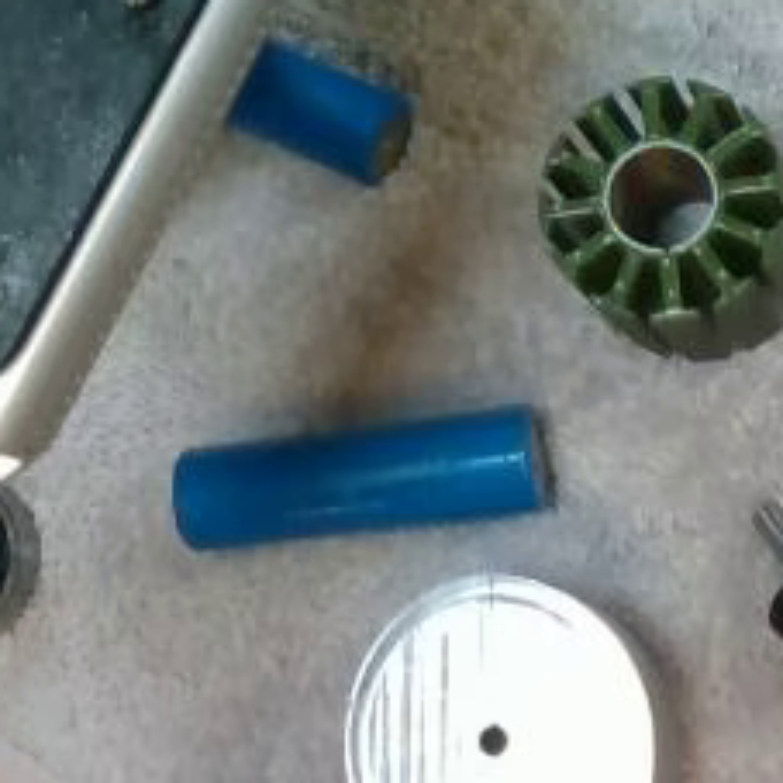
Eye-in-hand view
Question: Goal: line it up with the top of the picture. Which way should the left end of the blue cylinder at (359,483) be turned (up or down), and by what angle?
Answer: Turn it 7 degrees up

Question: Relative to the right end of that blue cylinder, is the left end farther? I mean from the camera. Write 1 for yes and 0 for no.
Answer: 1

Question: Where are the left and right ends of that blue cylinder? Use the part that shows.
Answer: (173,507) and (545,459)

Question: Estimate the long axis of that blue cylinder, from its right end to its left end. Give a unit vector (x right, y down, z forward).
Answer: x=-0.95, y=0.13, z=0.27

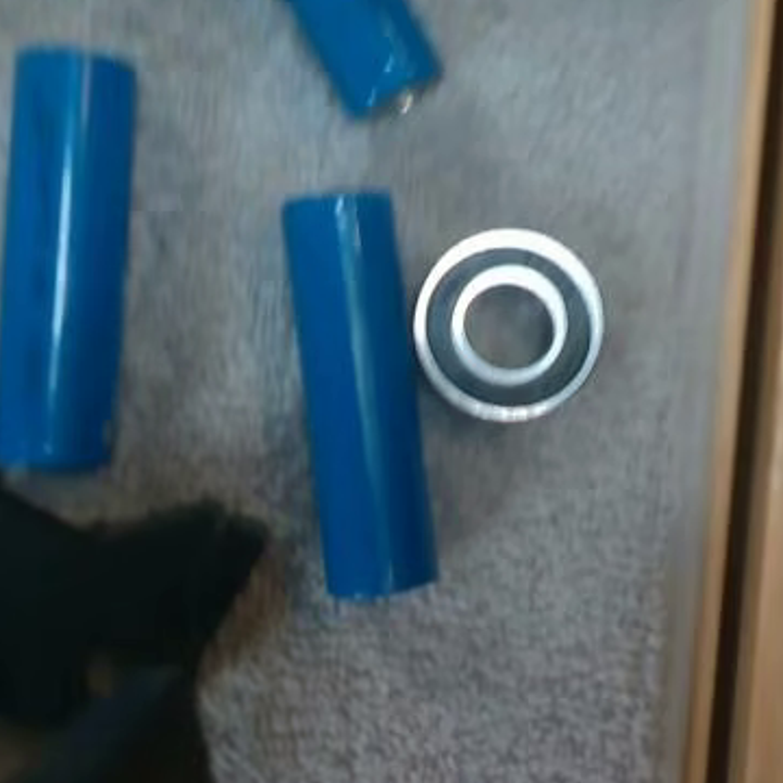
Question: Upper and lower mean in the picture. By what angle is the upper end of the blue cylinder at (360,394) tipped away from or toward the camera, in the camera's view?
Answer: 0 degrees

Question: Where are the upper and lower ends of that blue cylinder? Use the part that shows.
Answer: (331,194) and (388,595)

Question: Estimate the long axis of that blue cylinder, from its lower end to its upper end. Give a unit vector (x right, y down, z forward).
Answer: x=-0.14, y=-0.99, z=0.00

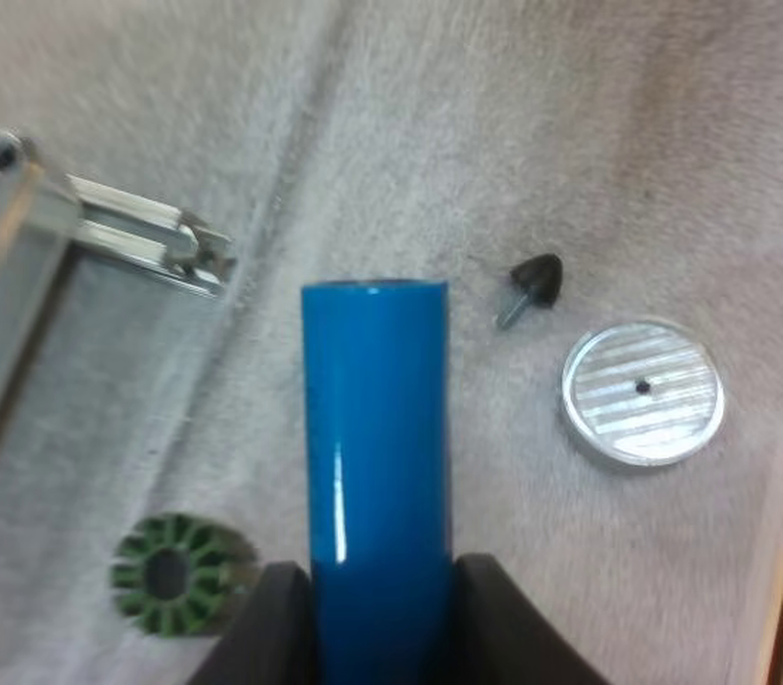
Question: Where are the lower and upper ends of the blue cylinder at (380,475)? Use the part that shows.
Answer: (389,684) and (372,281)

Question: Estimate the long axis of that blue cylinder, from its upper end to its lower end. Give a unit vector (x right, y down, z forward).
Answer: x=0.04, y=1.00, z=0.04

